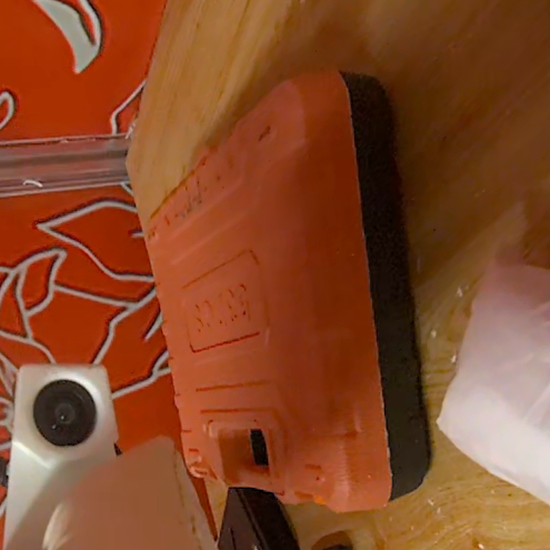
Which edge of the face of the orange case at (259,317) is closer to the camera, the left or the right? Right
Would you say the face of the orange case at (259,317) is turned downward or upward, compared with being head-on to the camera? Down
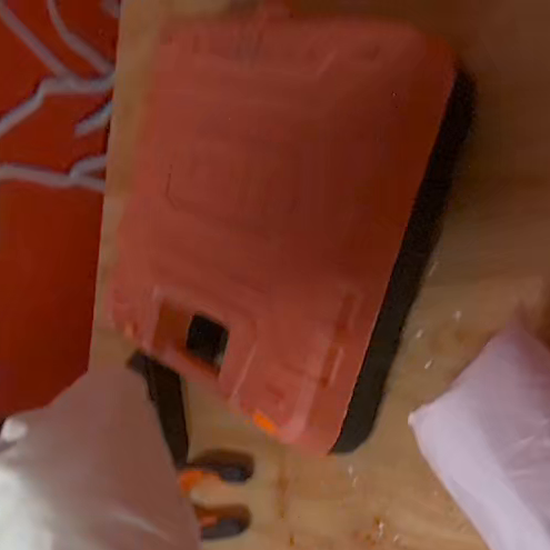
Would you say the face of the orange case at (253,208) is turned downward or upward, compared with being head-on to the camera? Up
